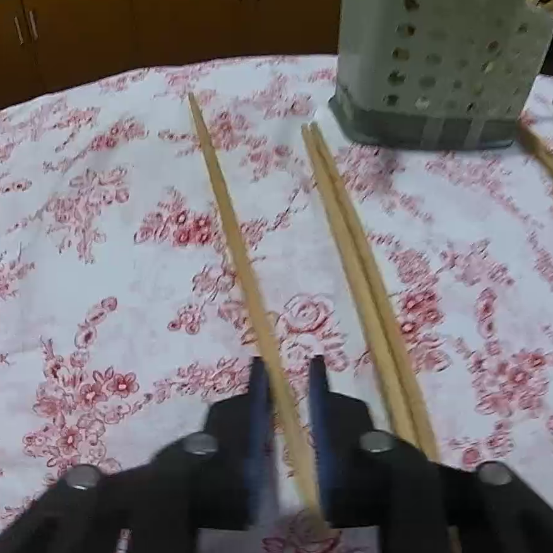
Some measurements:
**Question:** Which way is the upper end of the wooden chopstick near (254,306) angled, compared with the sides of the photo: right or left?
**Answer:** left

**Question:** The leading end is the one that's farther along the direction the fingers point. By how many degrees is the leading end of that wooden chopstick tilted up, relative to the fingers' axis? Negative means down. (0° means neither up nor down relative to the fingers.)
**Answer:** 38

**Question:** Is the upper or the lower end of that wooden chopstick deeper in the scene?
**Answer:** upper

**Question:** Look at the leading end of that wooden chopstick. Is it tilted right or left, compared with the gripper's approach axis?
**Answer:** left

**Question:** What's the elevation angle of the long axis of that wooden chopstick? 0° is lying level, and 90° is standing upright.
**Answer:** 0 deg

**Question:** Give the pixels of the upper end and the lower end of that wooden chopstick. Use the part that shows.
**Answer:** (194,92) and (323,515)

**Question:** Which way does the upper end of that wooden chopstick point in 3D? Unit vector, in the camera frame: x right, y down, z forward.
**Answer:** [-0.28, -0.77, 0.57]

